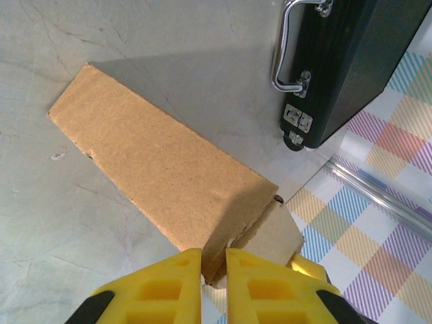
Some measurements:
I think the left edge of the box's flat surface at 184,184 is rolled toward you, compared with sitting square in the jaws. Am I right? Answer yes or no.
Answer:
no
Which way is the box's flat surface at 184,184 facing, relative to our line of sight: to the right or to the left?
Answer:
to the left
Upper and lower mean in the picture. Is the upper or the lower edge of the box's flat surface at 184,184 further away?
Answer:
the upper edge
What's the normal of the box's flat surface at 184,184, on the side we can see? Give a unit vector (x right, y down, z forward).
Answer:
[-0.23, -0.38, -0.90]
